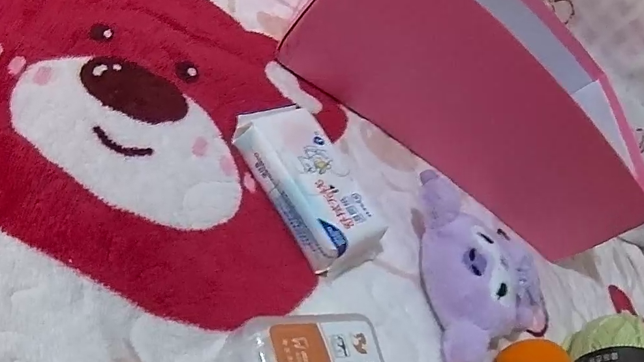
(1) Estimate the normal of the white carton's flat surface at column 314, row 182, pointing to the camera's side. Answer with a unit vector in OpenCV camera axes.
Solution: [0.55, -0.55, -0.63]
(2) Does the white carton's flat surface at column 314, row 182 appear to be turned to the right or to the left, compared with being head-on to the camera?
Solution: right
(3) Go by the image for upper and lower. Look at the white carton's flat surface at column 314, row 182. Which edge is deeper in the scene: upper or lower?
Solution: upper
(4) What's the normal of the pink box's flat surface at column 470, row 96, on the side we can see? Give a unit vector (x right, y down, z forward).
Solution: [-0.17, 0.71, -0.68]
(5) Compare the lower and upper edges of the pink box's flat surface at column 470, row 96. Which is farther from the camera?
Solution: lower
